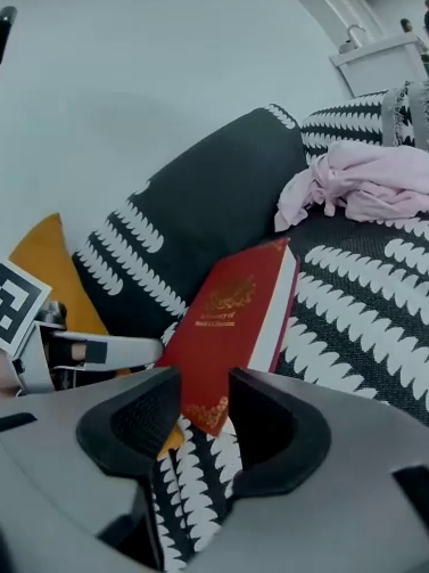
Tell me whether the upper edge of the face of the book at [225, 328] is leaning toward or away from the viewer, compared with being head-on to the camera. Away from the viewer
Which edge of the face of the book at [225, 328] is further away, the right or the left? The left edge
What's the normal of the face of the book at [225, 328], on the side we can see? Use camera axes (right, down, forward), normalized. (-0.59, -0.61, -0.53)
